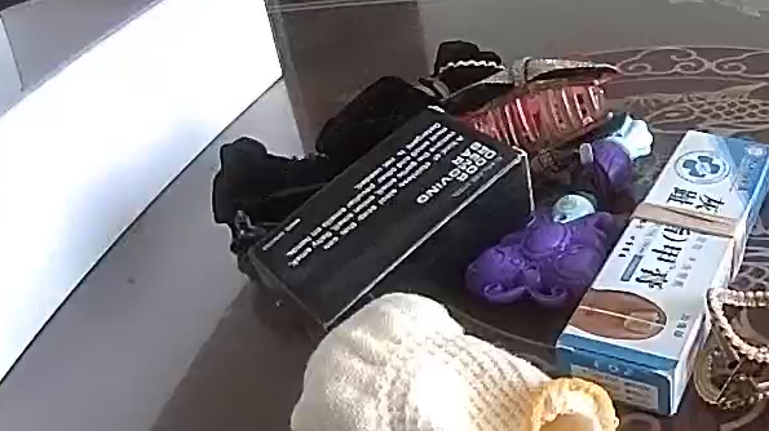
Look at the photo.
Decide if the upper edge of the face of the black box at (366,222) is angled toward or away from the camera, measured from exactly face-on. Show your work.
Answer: Normal (right, down, forward): [-0.17, -0.65, -0.74]
Result: Away.
